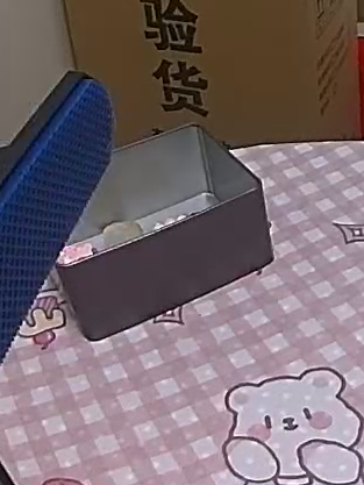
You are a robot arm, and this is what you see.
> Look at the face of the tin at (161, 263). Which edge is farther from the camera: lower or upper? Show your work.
Normal (right, down, forward): (0.46, 0.53, -0.71)
Result: lower
